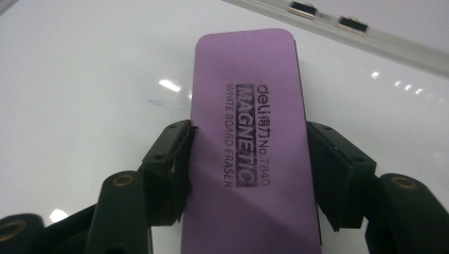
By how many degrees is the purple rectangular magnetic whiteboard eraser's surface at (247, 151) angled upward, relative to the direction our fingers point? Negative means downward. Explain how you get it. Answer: Normal (right, down, forward): (-0.12, -0.33, -0.94)
Fingers: (-0.01, -0.31, 0.95)
Result: 37
